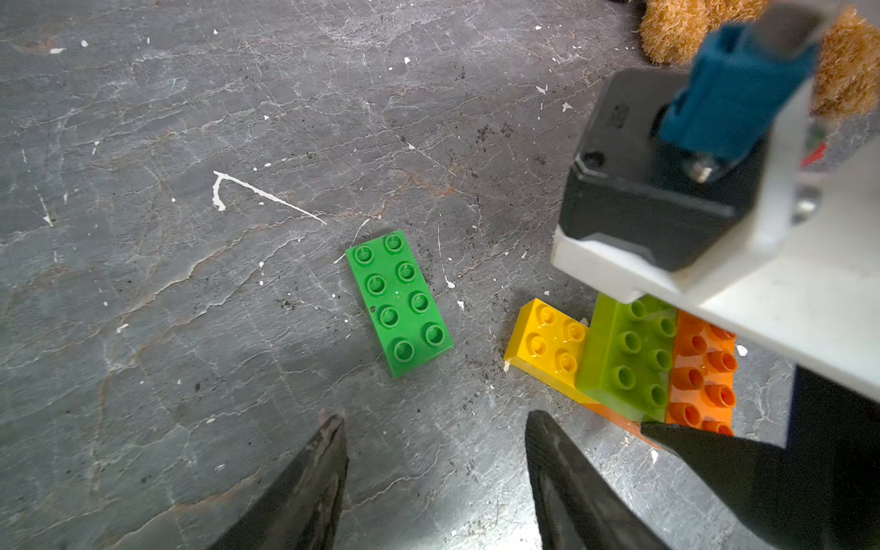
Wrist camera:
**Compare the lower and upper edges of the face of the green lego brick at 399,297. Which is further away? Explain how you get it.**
Normal (right, down, forward): [0.17, -0.34, -0.92]
Result: Upper

